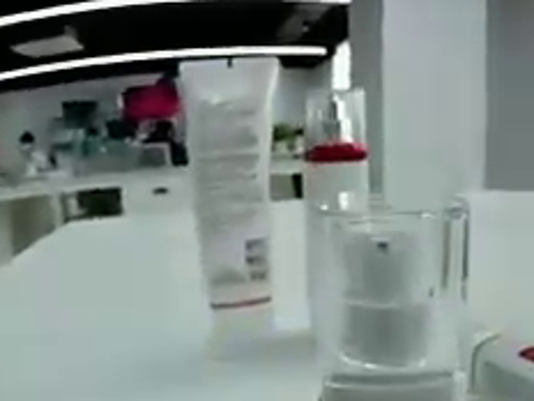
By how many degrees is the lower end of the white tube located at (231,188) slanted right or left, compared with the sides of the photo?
right by 4 degrees
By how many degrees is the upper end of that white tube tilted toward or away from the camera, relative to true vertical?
away by 5 degrees
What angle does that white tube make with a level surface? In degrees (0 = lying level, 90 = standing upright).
85 degrees
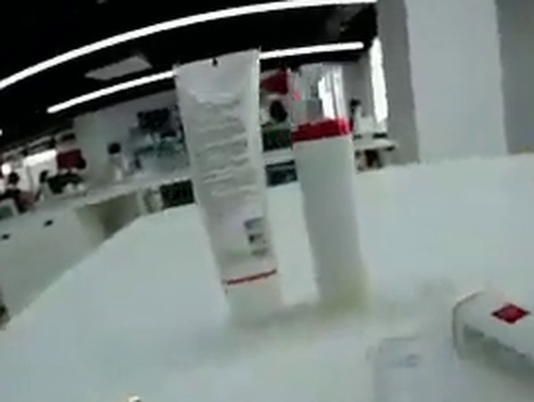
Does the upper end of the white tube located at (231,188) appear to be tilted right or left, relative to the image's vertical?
left
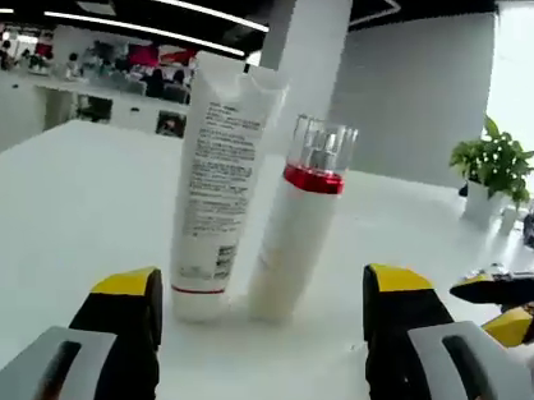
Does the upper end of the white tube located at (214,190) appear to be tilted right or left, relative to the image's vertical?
right
